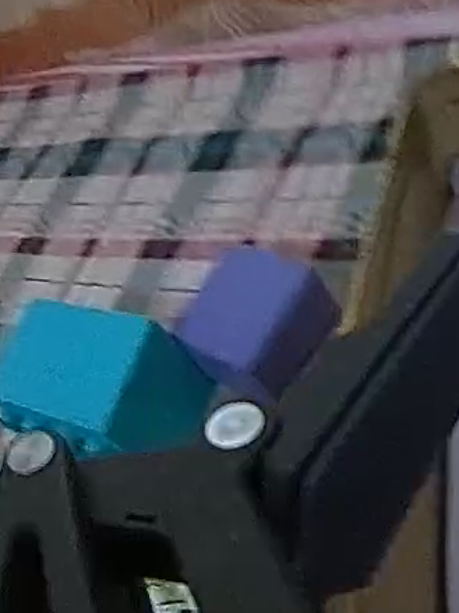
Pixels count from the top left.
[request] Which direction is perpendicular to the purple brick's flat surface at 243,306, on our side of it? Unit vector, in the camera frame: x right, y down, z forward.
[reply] (-0.47, -0.64, -0.61)
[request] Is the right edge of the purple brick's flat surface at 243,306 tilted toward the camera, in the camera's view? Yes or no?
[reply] yes
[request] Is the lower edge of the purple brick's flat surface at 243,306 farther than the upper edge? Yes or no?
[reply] no
